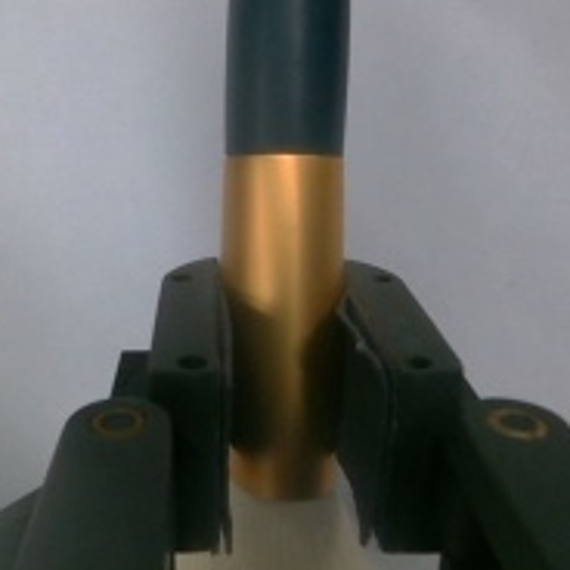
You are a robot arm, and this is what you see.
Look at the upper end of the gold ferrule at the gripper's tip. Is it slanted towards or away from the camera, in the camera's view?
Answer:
Towards
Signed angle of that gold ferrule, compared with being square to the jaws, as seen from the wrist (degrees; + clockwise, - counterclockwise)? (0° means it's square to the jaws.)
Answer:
-3
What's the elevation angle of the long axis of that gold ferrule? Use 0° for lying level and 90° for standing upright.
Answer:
26°
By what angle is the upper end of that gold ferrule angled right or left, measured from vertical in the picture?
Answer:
Left by 1°
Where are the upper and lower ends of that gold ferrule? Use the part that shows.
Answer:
[281, 154] and [288, 497]
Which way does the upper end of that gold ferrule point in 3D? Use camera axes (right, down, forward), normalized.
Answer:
(-0.02, -0.95, -0.32)
